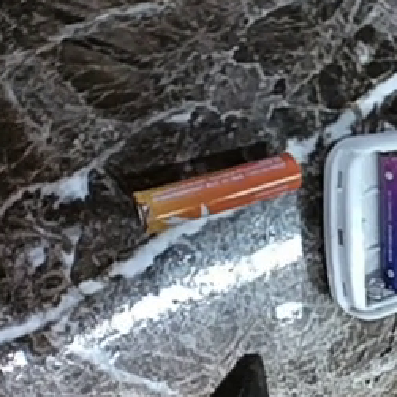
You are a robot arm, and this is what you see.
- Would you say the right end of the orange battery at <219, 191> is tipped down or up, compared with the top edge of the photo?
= Up
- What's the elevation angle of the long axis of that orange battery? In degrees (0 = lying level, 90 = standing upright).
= 2 deg
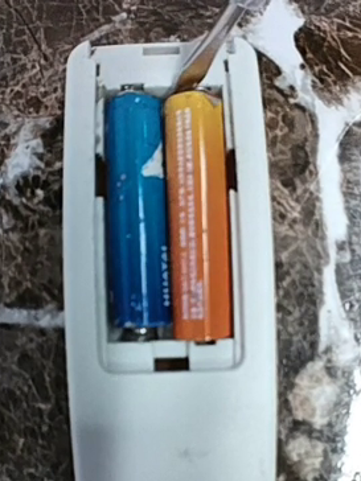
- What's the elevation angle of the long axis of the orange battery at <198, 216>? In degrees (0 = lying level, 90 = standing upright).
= 1 deg
